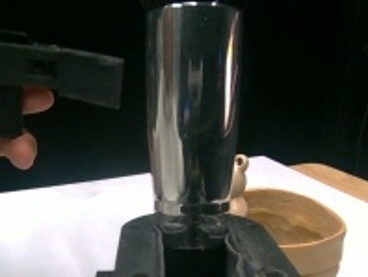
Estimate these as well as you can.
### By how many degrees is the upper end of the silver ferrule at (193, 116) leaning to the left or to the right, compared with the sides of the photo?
0 deg

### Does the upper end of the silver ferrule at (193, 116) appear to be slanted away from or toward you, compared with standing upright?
Away from me

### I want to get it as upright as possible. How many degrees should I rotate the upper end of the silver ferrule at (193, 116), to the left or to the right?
Turn it 2 deg to the right

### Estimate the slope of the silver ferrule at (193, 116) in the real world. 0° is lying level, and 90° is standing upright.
77 deg

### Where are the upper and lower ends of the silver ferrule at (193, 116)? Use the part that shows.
(192, 2) and (194, 218)

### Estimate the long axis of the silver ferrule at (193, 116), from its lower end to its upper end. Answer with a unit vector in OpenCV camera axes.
x=-0.02, y=-1.00, z=-0.04

